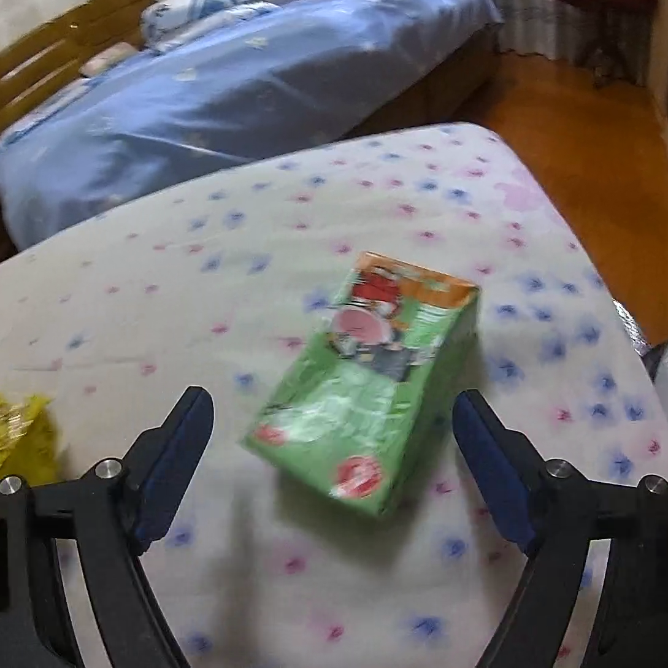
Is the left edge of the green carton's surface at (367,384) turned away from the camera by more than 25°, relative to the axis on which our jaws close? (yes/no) No
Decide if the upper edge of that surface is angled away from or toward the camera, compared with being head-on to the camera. Away
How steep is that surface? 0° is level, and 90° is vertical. 1°
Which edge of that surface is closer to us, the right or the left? Right
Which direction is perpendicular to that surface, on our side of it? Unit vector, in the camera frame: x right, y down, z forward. [-0.23, -0.53, -0.82]
